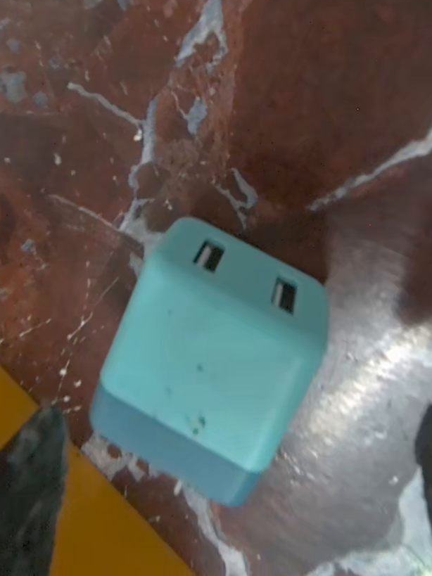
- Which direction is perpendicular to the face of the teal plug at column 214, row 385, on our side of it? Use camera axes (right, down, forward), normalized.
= x=-0.22, y=0.46, z=-0.86
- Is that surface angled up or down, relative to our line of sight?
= Down.
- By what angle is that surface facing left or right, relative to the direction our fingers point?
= Left by 12 deg.
